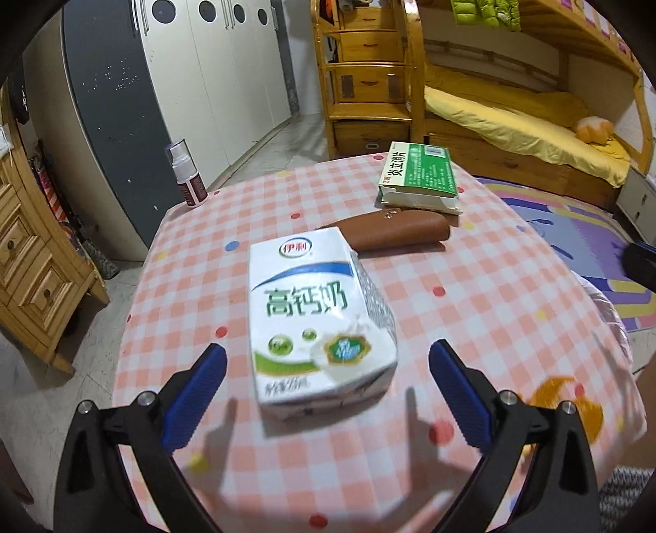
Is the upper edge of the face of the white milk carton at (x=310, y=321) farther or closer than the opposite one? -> Farther.
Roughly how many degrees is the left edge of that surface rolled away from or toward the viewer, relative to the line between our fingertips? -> 5° away from the viewer.
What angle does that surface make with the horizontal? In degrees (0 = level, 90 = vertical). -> 3°.
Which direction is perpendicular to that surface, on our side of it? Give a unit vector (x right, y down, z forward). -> x=-0.08, y=-0.68, z=-0.73
